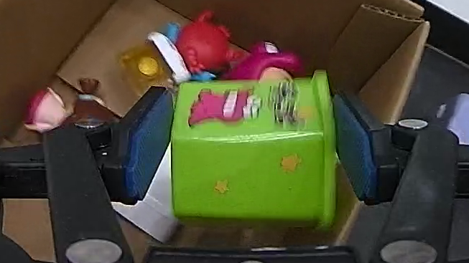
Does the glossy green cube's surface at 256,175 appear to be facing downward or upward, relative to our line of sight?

Down

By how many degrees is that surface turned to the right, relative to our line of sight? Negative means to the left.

-4

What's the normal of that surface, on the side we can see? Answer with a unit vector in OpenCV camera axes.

(-0.11, 0.22, -0.97)

